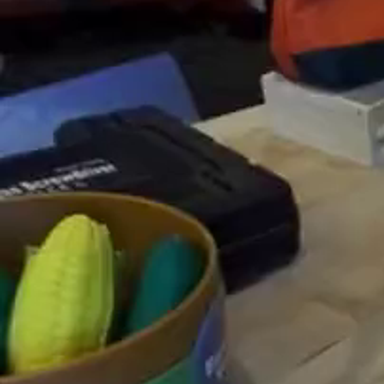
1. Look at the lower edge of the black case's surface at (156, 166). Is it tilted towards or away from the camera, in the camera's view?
towards
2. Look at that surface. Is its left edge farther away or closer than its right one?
farther away
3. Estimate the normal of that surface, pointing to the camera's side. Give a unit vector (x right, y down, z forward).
[-0.17, -0.88, -0.45]
